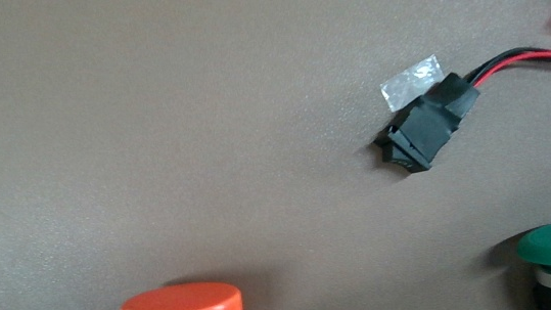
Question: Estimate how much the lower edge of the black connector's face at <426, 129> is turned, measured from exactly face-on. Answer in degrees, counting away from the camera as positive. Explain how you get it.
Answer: Normal (right, down, forward): x=0.10, y=-0.12, z=-0.99
Result: -10

